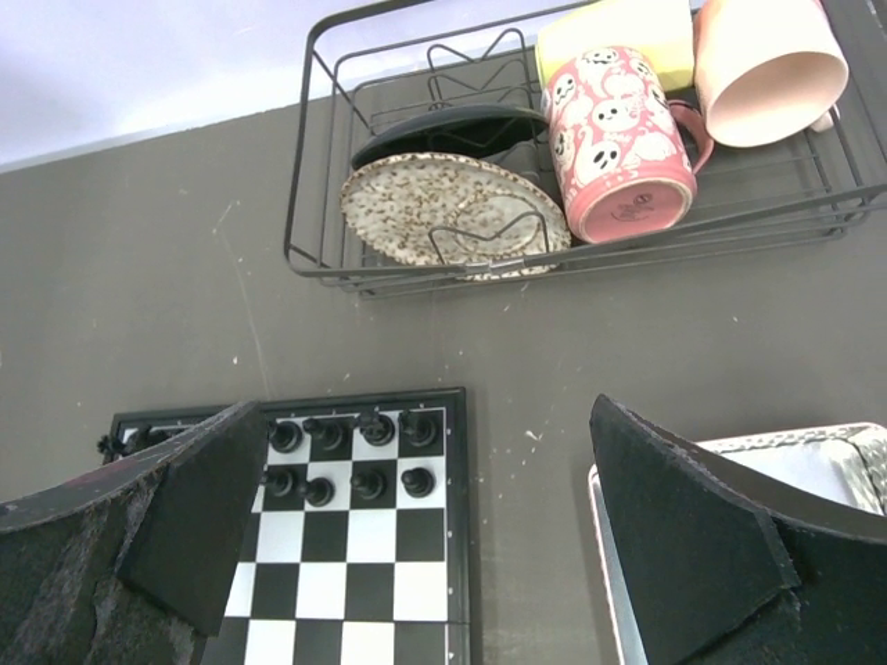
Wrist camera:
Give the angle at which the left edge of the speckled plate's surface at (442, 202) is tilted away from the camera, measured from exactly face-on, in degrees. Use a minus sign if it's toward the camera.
-1
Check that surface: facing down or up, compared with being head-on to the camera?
down
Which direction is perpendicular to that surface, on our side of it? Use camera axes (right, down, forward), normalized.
(0.02, 0.82, -0.58)
